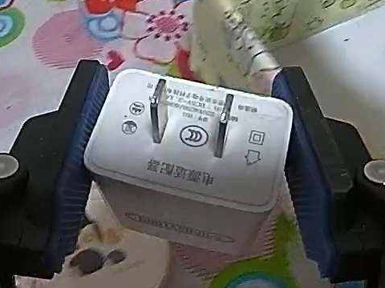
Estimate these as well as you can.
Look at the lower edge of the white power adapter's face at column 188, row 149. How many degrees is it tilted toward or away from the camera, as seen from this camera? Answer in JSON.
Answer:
{"direction": "toward", "degrees": 22}
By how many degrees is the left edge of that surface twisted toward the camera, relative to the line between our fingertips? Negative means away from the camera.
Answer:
0
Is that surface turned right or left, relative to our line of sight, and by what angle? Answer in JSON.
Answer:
{"direction": "right", "degrees": 1}
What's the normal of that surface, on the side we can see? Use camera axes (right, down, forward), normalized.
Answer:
[0.02, -0.38, -0.92]
